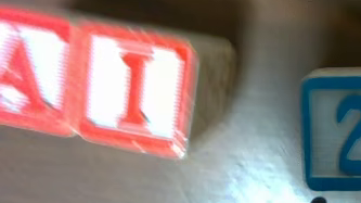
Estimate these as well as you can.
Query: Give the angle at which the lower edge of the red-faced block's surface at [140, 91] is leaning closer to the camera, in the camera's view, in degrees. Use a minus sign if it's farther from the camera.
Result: -7
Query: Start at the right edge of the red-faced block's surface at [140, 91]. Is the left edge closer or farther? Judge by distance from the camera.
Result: farther
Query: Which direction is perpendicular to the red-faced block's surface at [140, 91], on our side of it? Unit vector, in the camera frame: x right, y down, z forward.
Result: [-0.44, 0.13, -0.89]
